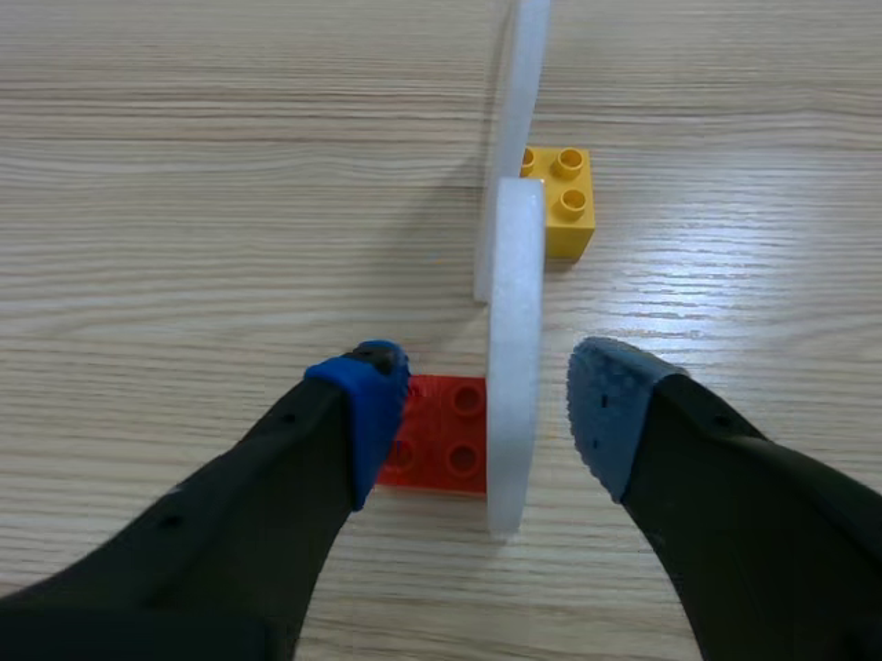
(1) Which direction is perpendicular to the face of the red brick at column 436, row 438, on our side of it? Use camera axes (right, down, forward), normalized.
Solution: (-0.16, -0.12, -0.98)
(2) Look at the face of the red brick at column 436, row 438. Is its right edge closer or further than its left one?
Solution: closer
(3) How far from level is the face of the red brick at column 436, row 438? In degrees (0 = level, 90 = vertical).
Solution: 16°
